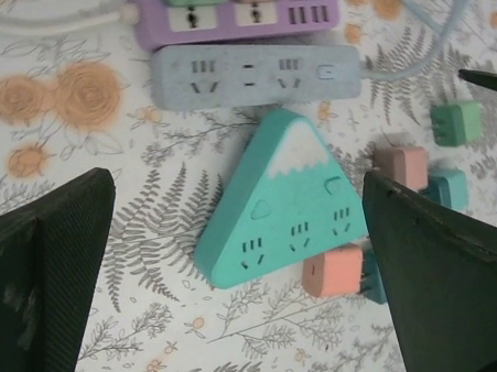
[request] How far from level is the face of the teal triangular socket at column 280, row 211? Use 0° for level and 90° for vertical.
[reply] 11°
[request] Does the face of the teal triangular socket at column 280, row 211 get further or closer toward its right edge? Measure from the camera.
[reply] further
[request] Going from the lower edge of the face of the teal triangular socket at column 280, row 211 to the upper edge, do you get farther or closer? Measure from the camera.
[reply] closer
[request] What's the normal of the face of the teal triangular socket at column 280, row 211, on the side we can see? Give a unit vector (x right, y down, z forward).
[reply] [0.52, 0.33, -0.79]
